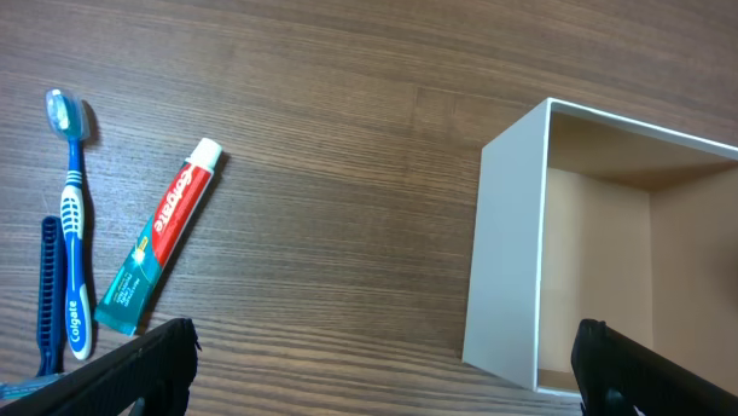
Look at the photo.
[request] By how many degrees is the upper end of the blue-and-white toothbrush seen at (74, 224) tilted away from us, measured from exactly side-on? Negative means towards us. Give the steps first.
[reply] Ends: upper (71, 90); lower (77, 360)
Axis, lower to upper (right, down, forward): x=-0.17, y=-0.97, z=0.18
Result: 13
